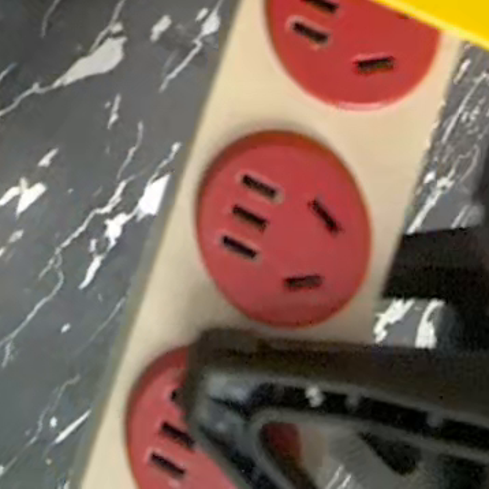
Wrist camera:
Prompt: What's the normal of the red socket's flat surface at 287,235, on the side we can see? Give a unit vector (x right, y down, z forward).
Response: (-0.04, 0.57, -0.82)

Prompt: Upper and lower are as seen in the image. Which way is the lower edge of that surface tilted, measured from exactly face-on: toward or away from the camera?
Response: away

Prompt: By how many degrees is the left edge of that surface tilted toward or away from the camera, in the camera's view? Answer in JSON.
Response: {"direction": "none", "degrees": 0}

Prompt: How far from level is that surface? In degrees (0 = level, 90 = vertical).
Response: 44 degrees

